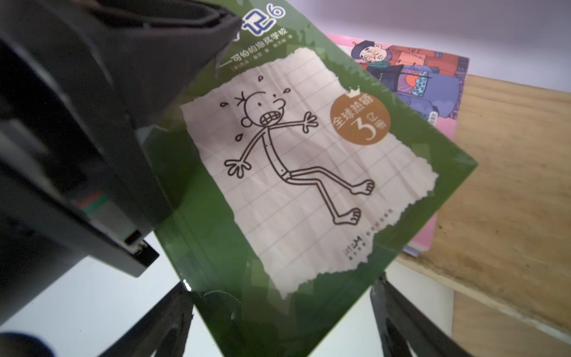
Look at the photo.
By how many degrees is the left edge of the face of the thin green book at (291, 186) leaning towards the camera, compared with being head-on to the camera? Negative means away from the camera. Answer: 5
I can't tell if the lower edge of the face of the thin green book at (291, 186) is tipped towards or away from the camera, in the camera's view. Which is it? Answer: towards the camera
